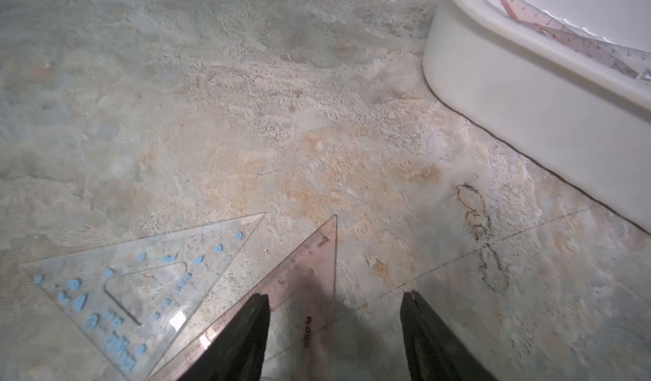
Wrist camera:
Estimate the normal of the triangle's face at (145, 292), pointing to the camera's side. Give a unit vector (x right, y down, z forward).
x=-0.02, y=-0.32, z=-0.95
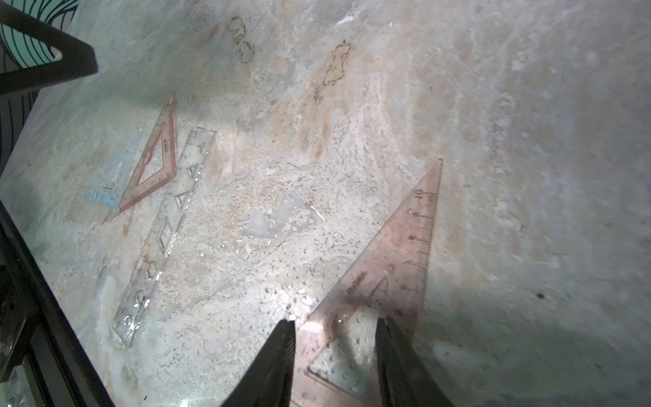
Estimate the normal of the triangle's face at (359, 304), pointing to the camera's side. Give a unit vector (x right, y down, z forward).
x=-0.40, y=-0.19, z=-0.90
